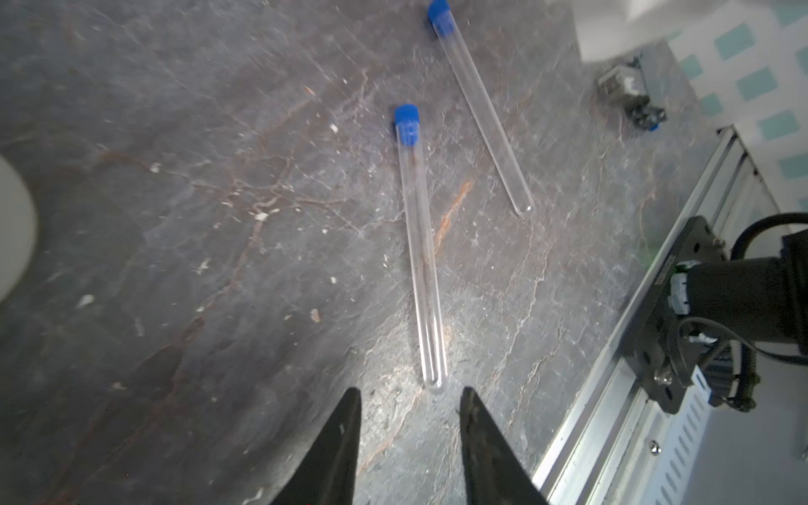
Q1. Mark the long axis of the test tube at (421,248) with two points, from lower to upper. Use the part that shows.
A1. (437,393) and (405,104)

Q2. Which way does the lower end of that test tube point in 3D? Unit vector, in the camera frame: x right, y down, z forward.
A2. (0.11, 0.99, -0.13)

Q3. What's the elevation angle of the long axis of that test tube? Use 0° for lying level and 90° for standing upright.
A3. 1°

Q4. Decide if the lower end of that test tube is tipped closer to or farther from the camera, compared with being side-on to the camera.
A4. closer

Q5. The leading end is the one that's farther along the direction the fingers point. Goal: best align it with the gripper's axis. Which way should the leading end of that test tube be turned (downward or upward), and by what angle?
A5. turn it down by 54°

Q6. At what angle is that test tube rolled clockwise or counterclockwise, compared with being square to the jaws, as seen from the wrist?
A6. CCW by 7°

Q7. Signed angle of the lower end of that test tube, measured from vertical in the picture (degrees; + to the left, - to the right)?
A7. -6

